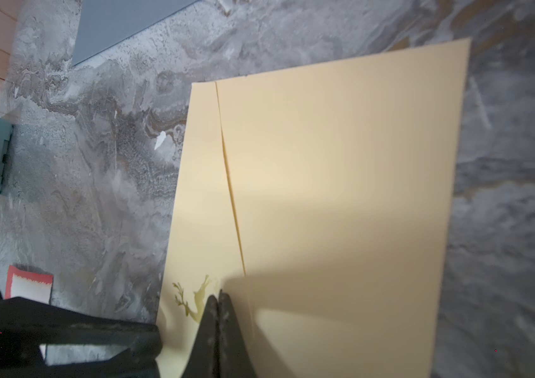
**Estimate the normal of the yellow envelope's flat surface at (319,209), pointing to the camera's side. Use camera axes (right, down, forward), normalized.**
(-0.34, -0.12, -0.93)

